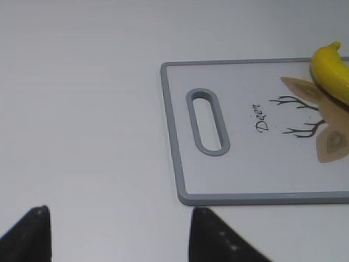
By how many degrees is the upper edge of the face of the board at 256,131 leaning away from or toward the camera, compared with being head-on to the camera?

away by 43 degrees

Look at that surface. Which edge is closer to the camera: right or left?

left

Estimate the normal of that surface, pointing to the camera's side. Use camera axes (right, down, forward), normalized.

[0.10, -0.66, -0.75]

